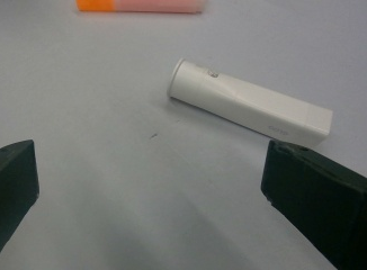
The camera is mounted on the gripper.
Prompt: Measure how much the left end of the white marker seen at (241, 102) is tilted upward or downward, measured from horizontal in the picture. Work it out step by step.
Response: Ends: left (172, 76); right (326, 136)
Result: up by 21 degrees

